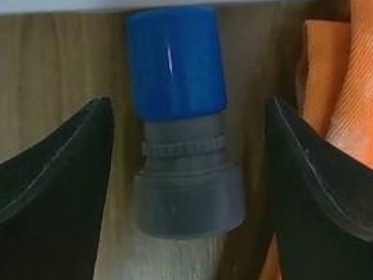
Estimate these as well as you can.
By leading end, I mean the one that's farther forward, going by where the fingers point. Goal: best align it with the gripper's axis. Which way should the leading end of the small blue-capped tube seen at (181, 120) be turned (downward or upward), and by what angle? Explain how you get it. Ends: upper (171, 8); lower (191, 238)
Axis, lower to upper (right, down, forward): x=-0.09, y=-0.99, z=-0.09
Fingers: x=0.02, y=-0.87, z=0.50
Result: turn it down by 35°
